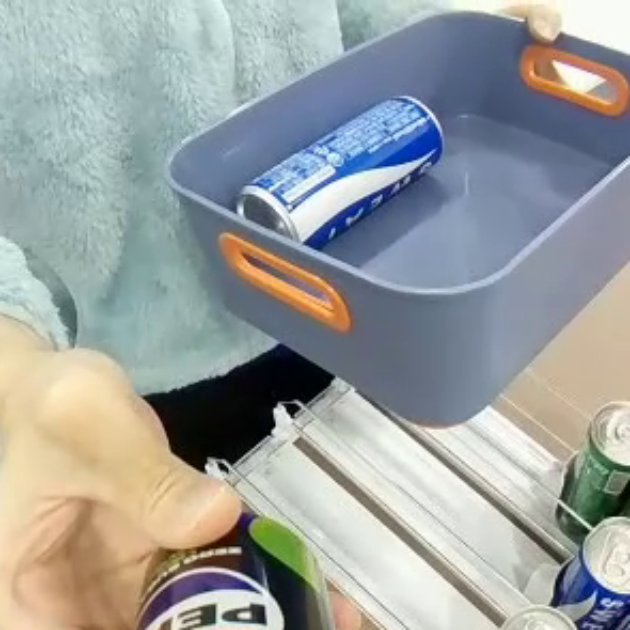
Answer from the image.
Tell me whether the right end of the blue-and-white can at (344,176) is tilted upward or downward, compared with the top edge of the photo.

Upward

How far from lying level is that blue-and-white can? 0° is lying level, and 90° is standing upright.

2 degrees

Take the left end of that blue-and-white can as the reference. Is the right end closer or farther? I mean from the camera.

Farther

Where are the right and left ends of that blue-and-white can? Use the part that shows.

(439,122) and (251,233)

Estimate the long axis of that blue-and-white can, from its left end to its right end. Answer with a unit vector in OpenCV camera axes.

(0.73, -0.52, 0.44)

